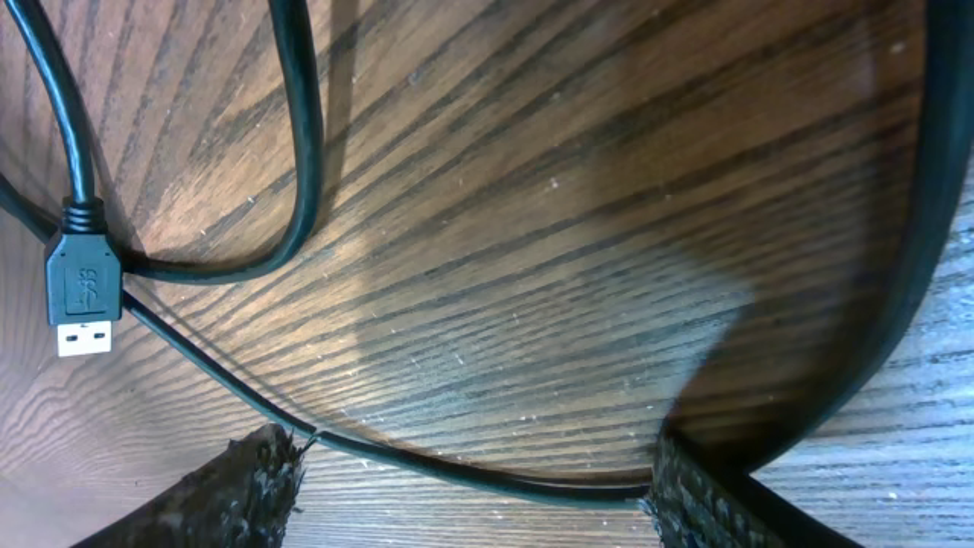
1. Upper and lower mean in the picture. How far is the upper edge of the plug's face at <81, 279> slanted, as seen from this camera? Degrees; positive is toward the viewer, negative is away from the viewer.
27
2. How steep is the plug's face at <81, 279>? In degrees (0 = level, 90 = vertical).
56 degrees.
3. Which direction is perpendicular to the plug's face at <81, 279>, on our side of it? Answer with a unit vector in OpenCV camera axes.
x=0.56, y=0.45, z=-0.70
